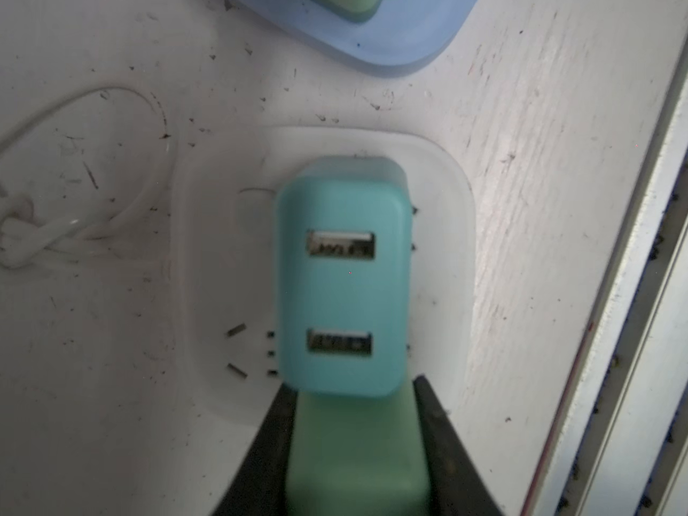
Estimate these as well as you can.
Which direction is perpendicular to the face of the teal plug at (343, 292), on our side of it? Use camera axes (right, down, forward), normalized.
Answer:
x=-0.10, y=0.27, z=-0.96
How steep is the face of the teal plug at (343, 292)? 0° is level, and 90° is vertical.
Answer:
3 deg
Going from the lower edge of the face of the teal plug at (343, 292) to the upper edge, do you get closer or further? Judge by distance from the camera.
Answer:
closer
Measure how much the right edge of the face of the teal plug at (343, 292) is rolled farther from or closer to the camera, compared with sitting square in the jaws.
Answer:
5 deg closer to the camera
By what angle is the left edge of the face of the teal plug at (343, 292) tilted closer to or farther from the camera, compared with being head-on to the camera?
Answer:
6 deg farther from the camera
